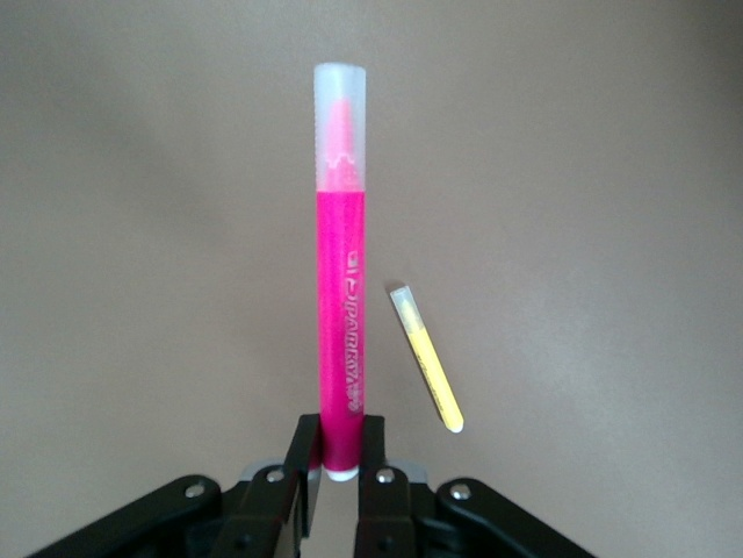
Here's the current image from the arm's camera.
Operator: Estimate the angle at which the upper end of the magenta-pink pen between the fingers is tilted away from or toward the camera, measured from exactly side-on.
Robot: 13° toward the camera
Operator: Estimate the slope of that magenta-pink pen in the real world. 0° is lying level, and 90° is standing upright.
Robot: 1°
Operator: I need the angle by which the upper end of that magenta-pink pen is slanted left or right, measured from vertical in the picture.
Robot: 1° left
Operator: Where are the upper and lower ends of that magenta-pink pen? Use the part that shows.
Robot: (338, 64) and (344, 480)
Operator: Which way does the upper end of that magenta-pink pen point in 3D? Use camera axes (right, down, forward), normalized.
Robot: [0.00, -0.98, -0.20]
